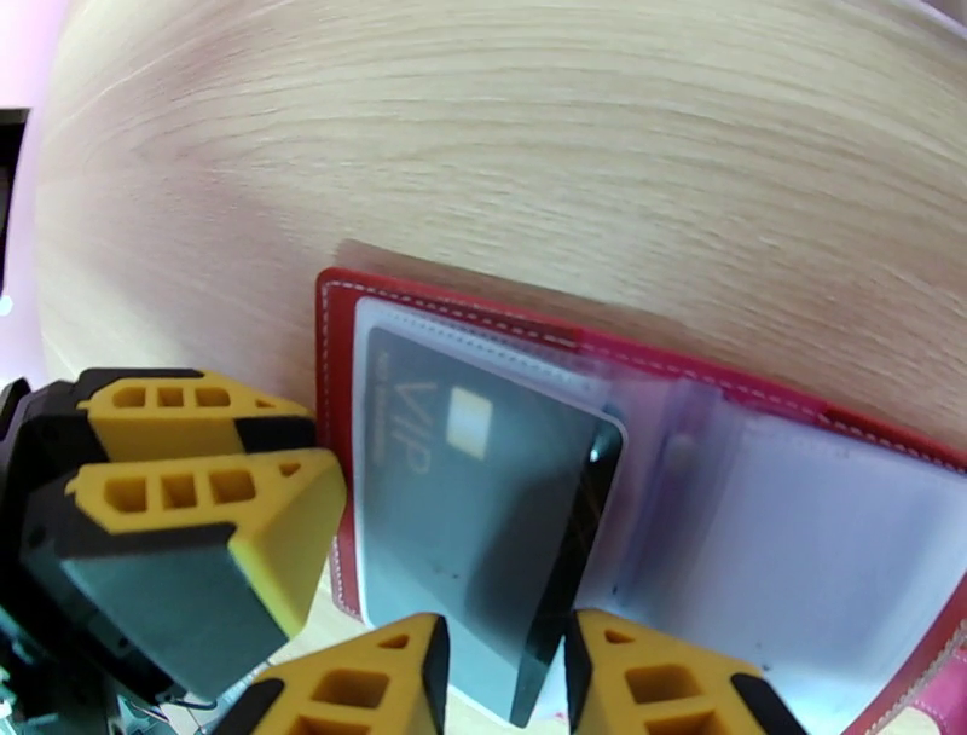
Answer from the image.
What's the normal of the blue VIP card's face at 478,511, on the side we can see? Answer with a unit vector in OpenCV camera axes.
x=-0.56, y=0.21, z=-0.81

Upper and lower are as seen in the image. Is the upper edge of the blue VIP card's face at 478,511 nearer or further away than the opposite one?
Nearer

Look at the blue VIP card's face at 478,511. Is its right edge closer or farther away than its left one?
Closer

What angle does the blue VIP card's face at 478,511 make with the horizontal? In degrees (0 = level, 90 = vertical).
5 degrees

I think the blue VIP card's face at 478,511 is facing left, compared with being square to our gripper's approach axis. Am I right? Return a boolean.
True

